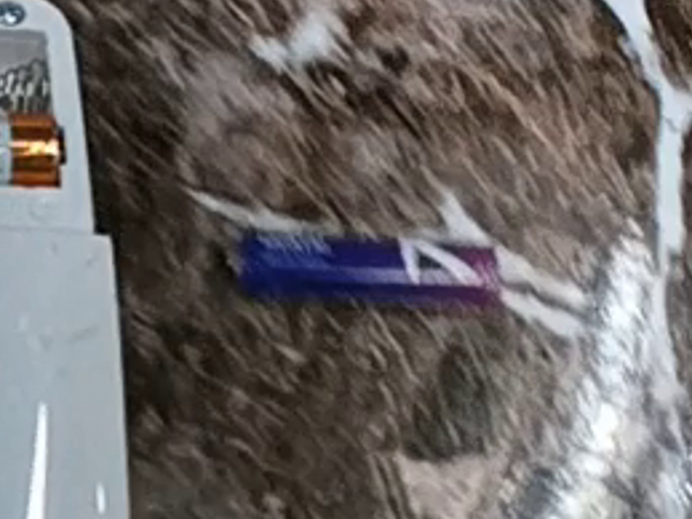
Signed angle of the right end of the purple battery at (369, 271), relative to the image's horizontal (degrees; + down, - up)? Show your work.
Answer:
Ends: right (499, 281); left (238, 263)
Result: 4
